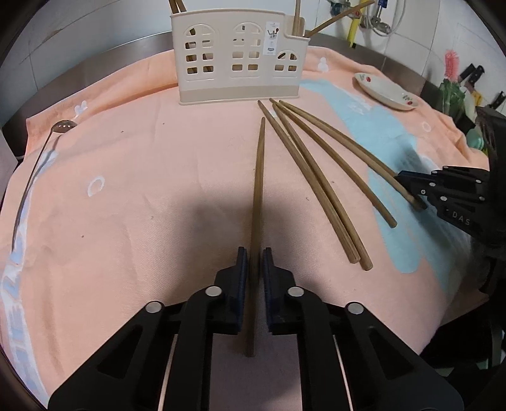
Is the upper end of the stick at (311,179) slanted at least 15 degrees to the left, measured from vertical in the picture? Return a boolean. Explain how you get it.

Ends: upper (257,100); lower (356,262)
Result: true

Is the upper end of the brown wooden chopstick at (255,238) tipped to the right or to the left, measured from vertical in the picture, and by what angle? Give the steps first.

Ends: upper (262,117); lower (249,357)
Result: 3 degrees right

